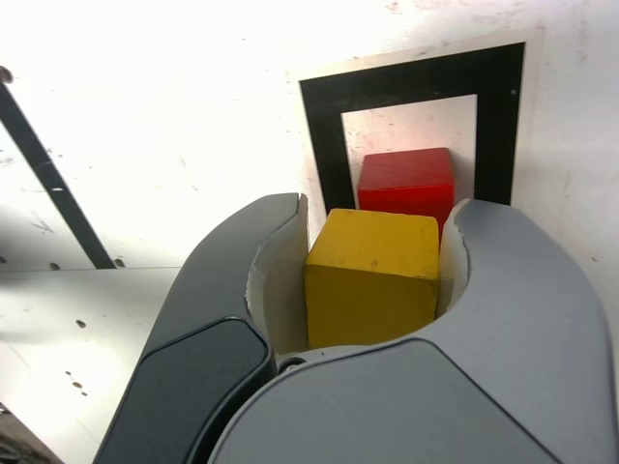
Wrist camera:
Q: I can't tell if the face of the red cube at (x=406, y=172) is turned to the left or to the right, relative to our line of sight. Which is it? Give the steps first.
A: Normal (right, down, forward): x=-0.19, y=-0.83, z=-0.53
Result: To the left.
